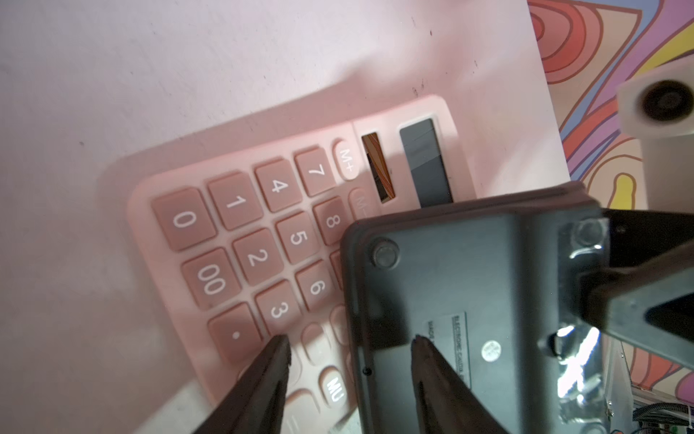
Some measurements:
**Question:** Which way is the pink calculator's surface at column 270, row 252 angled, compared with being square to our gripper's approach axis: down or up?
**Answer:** up

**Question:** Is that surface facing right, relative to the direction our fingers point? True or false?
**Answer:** true

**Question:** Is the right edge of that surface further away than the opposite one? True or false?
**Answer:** true

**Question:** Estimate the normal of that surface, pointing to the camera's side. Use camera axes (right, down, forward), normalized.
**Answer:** [0.46, -0.02, -0.89]

